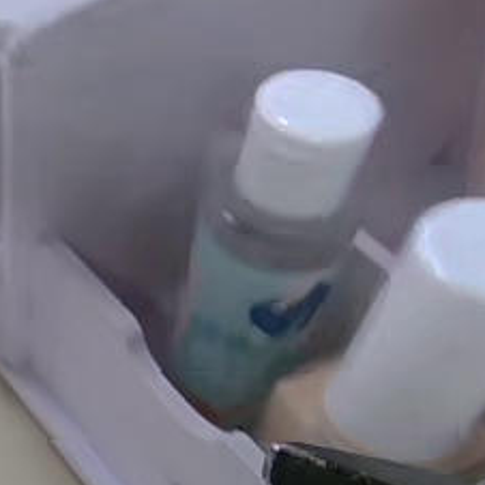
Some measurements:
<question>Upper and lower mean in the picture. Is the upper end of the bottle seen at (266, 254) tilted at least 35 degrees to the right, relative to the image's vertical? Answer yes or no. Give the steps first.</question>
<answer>Ends: upper (325, 72); lower (212, 420)
Result: no</answer>
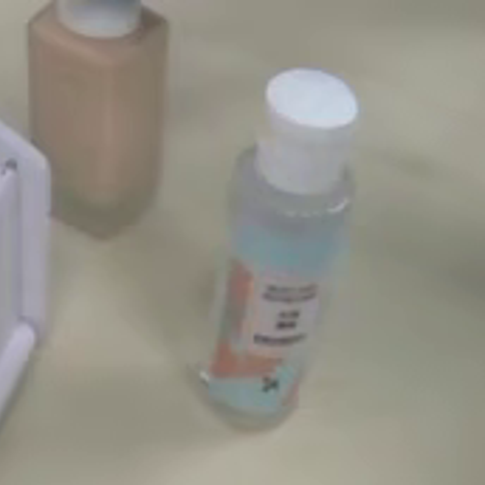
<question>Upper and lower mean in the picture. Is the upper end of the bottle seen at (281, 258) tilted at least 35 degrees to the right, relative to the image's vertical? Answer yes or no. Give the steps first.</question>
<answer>Ends: upper (324, 72); lower (242, 426)
Result: no</answer>
